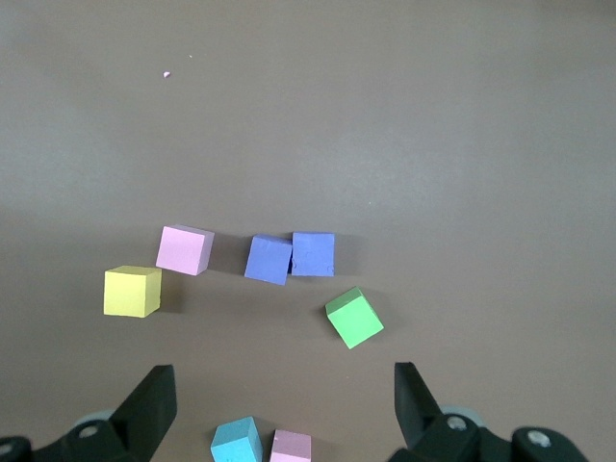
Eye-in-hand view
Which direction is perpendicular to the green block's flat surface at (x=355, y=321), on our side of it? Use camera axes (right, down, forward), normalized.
(-0.01, 0.05, -1.00)
